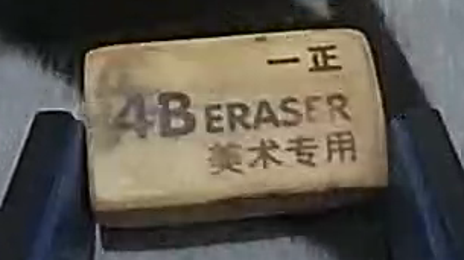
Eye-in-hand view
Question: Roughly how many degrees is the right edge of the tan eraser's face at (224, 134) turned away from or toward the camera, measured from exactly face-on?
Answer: away by 2°

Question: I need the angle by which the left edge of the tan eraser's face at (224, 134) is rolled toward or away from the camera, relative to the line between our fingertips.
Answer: toward by 2°

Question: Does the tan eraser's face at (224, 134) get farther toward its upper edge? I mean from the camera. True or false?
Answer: true

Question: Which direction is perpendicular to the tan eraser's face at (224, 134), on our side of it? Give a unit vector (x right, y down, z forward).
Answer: (0.03, -0.36, -0.93)

